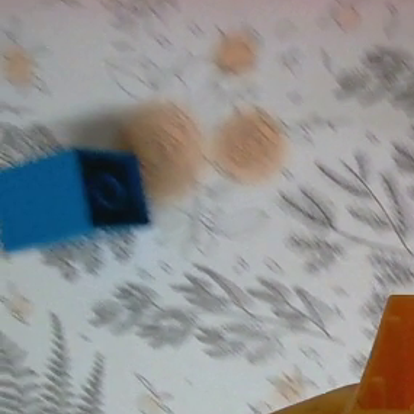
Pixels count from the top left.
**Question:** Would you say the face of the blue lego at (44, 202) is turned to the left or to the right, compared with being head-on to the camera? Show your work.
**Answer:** Normal (right, down, forward): [-0.56, 0.02, -0.83]
Result: left

